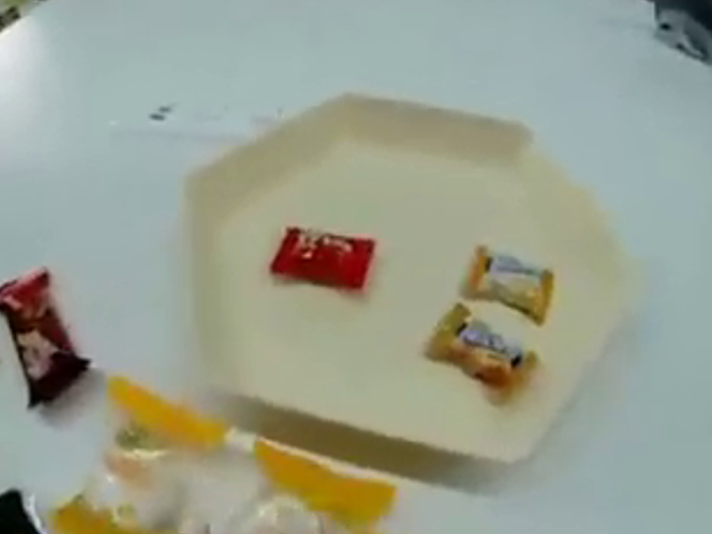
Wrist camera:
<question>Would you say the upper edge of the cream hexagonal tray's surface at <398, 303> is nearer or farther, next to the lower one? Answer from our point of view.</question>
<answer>Farther</answer>
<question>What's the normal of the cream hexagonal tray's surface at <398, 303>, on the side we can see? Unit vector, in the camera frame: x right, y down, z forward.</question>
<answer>[0.02, -0.63, -0.77]</answer>
